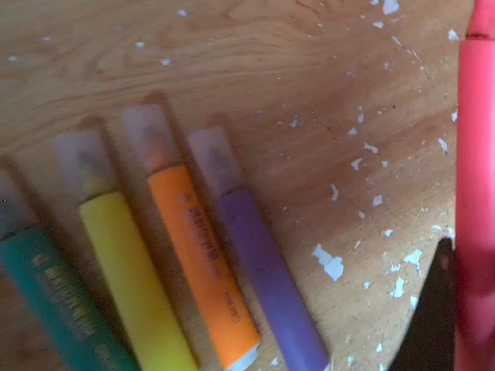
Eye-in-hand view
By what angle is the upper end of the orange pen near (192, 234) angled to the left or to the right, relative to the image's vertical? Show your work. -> Ends: upper (139, 105); lower (246, 367)
Result: 22 degrees left
